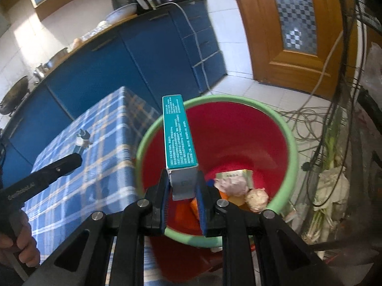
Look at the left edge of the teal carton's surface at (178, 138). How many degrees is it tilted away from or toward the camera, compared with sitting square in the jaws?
Away by 3°.
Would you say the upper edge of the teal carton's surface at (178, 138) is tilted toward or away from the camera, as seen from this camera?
Away.
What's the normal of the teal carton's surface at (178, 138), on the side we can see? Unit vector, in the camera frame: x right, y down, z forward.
[-0.01, -0.69, -0.73]
